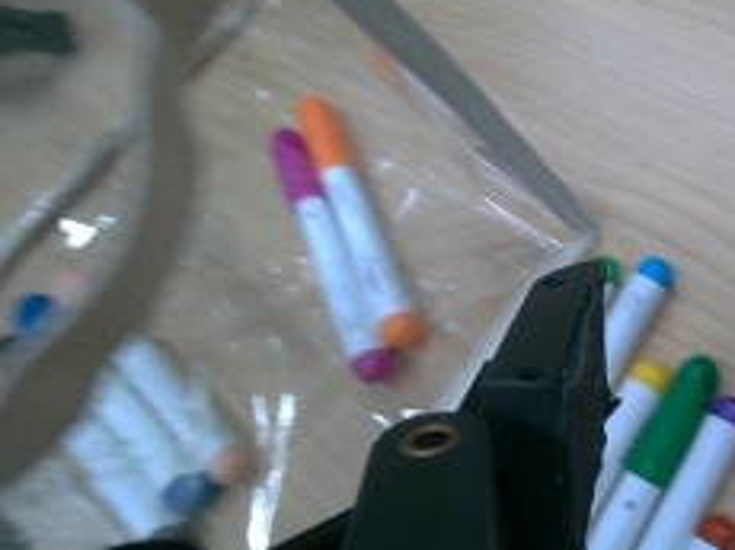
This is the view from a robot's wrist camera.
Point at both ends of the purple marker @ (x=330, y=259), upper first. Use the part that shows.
(x=280, y=129) and (x=377, y=382)

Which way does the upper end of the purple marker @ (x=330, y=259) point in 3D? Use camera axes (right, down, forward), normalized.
(-0.30, -0.79, 0.54)

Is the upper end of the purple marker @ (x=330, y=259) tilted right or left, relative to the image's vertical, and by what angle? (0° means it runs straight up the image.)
left by 21 degrees

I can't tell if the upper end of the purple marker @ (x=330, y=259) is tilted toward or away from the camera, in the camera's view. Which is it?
away from the camera

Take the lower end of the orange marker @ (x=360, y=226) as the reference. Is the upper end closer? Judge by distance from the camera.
no

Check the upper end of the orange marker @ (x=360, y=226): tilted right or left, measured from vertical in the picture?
left

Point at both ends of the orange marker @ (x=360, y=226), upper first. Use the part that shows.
(x=309, y=97) and (x=407, y=346)

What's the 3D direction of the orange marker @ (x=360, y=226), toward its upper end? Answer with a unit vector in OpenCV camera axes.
(-0.28, -0.79, 0.54)

